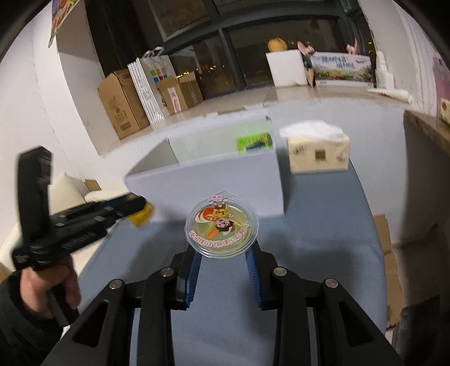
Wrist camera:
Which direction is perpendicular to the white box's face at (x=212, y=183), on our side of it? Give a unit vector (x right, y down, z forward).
x=-0.18, y=0.60, z=-0.78
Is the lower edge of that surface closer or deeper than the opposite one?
Deeper
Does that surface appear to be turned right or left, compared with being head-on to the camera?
Left
